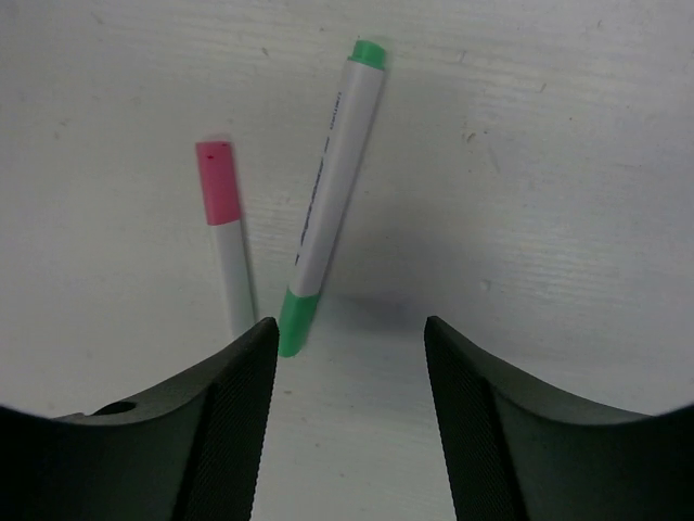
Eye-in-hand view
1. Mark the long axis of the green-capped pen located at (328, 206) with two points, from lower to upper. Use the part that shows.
(286, 357) and (375, 43)
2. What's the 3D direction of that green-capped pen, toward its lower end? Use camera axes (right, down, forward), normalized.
(-0.28, 0.89, 0.36)
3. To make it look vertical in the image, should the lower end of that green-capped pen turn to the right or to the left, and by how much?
Turn it 16 degrees right
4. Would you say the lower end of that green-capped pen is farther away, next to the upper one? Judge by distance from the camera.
Yes
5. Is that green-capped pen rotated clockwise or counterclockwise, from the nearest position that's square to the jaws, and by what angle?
19 degrees CW
